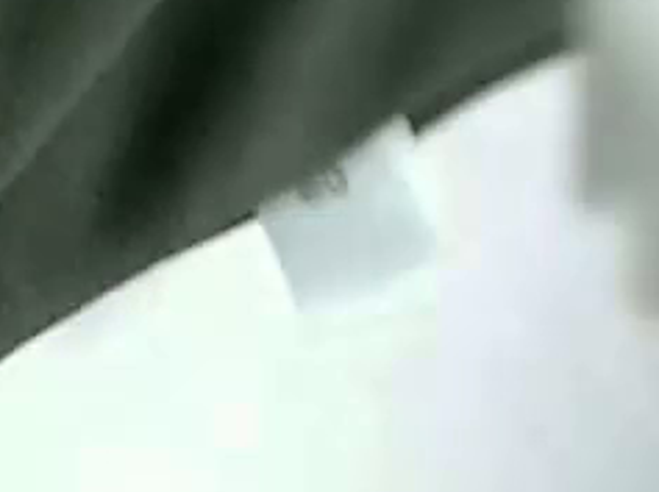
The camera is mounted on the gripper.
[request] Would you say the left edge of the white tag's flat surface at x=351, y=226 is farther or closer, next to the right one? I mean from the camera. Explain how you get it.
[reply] Normal (right, down, forward): [0.40, 0.46, -0.79]
Result: Closer
